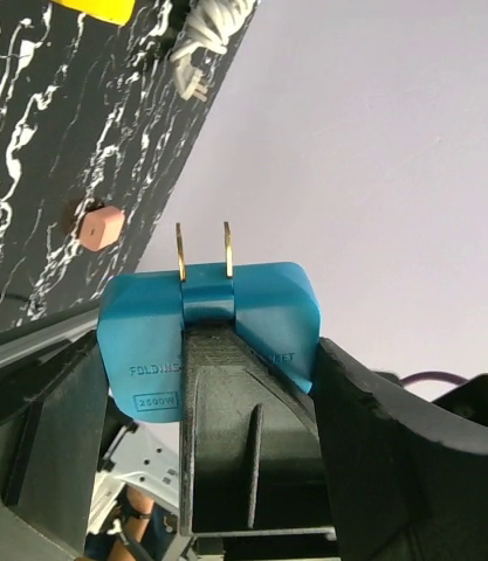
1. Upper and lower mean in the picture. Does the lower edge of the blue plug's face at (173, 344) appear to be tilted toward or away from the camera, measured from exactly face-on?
Away from the camera
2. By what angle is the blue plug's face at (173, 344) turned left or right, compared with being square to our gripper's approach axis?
2° right
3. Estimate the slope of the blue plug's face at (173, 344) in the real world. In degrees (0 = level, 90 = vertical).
68°
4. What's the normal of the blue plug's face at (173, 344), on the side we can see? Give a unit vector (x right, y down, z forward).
[0.07, 0.50, -0.86]
